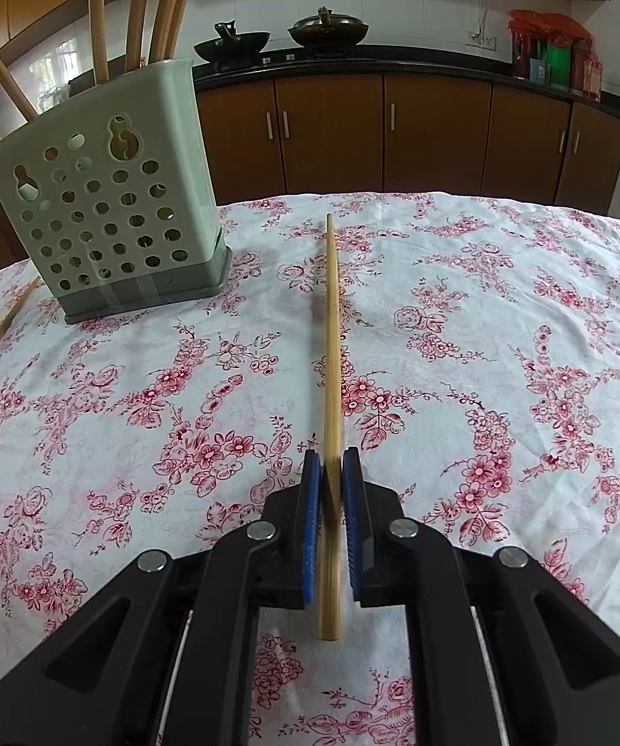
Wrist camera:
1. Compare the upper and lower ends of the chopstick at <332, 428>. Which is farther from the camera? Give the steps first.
Ends: upper <333, 214>; lower <331, 640>
Axis, lower to upper (right, down, forward): [0.04, -0.78, 0.63]
Result: the upper end
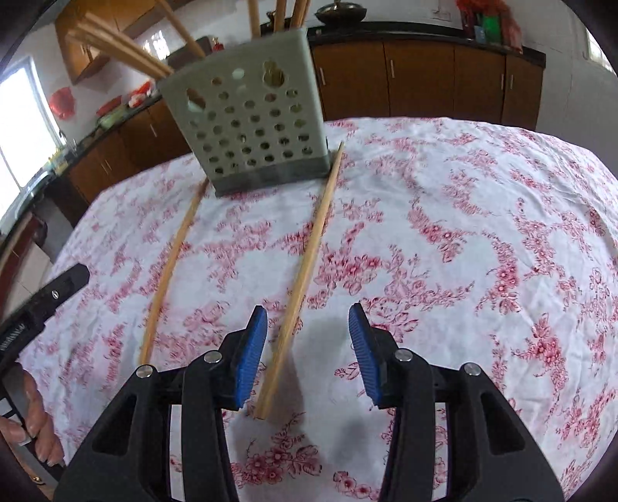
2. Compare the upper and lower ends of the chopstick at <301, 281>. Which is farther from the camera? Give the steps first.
Ends: upper <343, 142>; lower <259, 418>
Axis, lower to upper (right, down, forward): [0.25, -0.80, 0.55]
Result: the upper end
